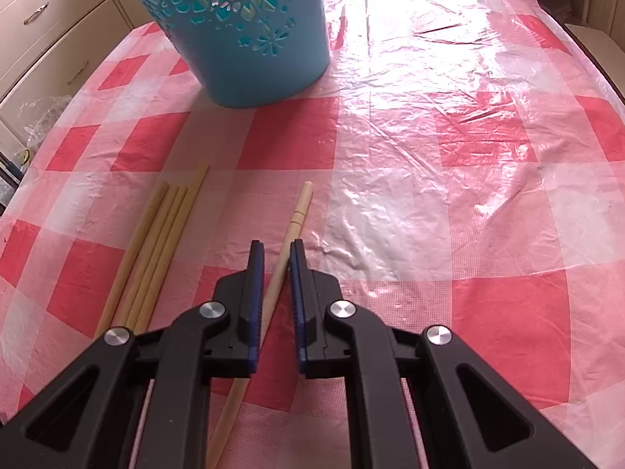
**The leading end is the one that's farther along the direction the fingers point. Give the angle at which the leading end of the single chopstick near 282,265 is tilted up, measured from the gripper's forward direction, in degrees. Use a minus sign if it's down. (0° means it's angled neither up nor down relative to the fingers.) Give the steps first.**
Ends: upper 309,181; lower 254,347
Axis, lower to upper (right, down, forward): (0.25, -0.88, 0.40)
Fingers: (-0.10, -0.44, 0.89)
Result: 41

